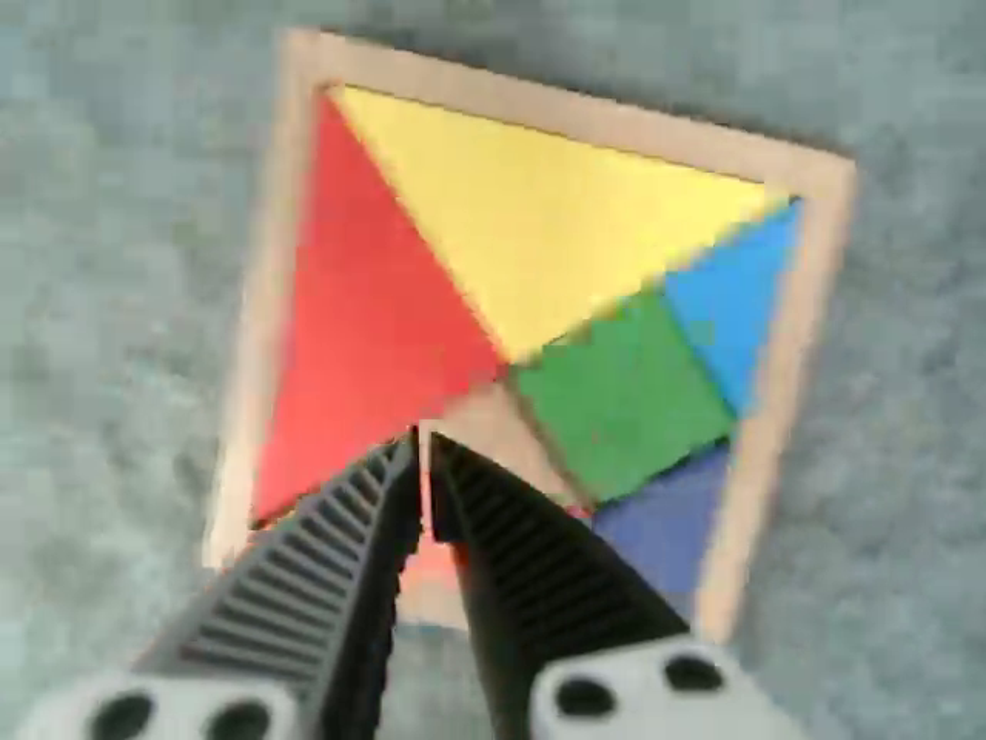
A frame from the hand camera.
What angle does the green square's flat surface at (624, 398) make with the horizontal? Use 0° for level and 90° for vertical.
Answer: 1 degree
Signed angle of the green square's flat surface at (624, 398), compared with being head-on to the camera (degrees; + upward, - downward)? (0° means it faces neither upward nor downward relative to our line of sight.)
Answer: -11
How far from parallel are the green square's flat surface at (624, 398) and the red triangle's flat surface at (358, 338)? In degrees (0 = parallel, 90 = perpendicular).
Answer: 3 degrees
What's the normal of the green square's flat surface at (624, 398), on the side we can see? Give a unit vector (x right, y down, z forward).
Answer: (-0.06, 0.14, -0.99)
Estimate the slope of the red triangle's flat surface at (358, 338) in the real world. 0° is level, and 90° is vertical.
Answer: 2 degrees
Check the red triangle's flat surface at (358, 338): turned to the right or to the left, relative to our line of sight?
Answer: left
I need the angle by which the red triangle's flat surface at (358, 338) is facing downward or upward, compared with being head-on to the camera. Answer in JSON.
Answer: {"direction": "down", "degrees": 6}
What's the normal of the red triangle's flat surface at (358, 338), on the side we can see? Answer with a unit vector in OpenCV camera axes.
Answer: (-0.11, 0.14, -0.98)
